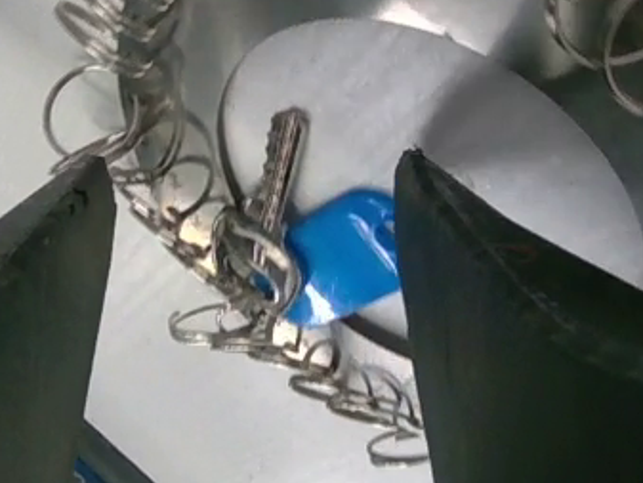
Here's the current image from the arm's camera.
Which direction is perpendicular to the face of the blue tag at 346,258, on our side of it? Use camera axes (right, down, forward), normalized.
[-0.47, 0.52, -0.71]
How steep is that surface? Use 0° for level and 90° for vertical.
11 deg
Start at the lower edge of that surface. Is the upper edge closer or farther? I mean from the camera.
closer
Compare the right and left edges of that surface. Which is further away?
the left edge
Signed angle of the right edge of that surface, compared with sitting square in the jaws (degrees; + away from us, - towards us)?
-31
